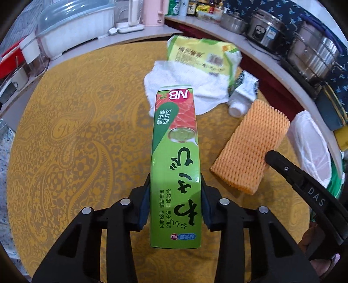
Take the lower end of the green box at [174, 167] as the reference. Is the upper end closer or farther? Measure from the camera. farther
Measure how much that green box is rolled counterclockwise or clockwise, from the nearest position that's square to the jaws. 0 degrees
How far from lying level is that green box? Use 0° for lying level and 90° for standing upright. 5 degrees
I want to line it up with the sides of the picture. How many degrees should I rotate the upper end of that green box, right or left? 0 degrees
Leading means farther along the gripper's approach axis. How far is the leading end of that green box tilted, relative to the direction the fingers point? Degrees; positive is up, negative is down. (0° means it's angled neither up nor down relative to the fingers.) 52
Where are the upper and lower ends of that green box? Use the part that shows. [174, 85] and [174, 249]
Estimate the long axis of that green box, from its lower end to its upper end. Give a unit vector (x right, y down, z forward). [0.00, -0.92, 0.39]
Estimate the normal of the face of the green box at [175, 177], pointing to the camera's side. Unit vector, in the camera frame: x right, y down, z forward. [-0.10, -0.39, -0.92]
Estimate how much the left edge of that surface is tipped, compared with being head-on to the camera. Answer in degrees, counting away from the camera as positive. 5
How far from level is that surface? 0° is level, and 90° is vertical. 13 degrees
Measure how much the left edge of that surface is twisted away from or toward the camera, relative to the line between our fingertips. away from the camera by 6 degrees
